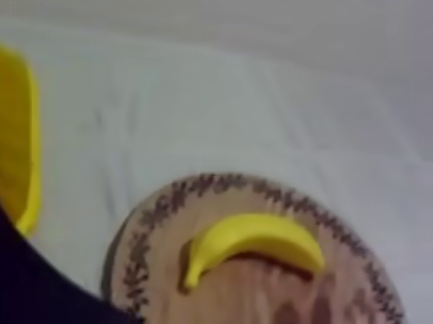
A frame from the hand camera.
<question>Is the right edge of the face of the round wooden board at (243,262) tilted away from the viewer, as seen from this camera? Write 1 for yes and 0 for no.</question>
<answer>1</answer>
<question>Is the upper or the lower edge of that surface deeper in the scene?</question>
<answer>the upper edge</answer>
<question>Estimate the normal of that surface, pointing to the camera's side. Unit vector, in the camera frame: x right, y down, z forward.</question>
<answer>[0.42, -0.69, -0.59]</answer>
